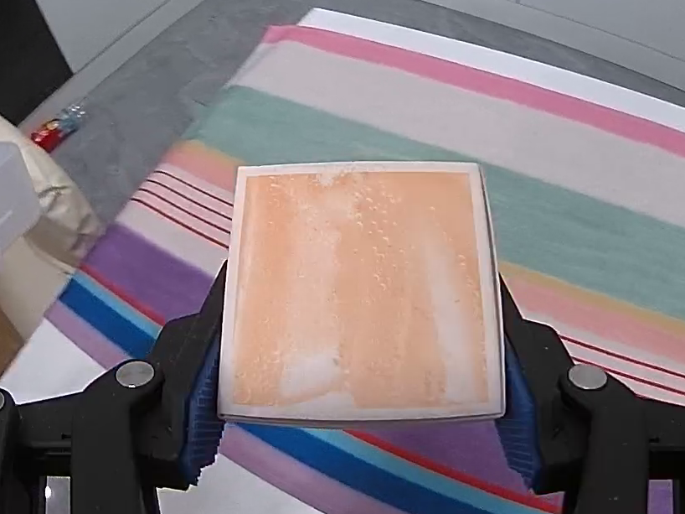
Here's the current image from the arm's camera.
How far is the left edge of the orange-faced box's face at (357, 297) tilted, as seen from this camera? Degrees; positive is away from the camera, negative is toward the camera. 0
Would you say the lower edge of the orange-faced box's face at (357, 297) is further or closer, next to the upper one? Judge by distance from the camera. closer
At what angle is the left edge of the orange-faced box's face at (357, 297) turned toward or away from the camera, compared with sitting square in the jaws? away from the camera by 1 degree
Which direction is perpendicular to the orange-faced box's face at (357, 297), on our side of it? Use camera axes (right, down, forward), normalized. x=-0.03, y=-0.30, z=-0.95
